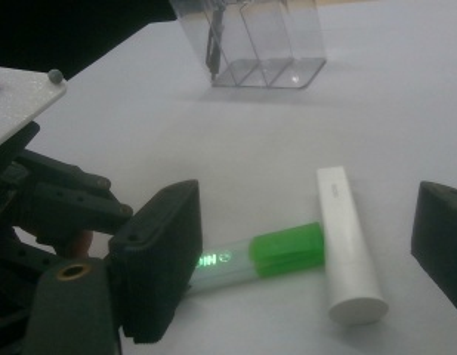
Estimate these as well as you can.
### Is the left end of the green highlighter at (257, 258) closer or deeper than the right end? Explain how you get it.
Ends: left (186, 274); right (325, 243)
Axis, right to left (right, down, forward): [-0.90, 0.26, 0.35]
Result: deeper

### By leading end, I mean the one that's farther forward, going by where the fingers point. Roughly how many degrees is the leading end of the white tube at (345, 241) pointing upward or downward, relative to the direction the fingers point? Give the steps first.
Ends: upper (329, 167); lower (361, 323)
Axis, lower to upper (right, down, forward): [0.10, -0.67, 0.73]
Fingers: [0.14, -0.31, 0.94]
Result: 24° upward

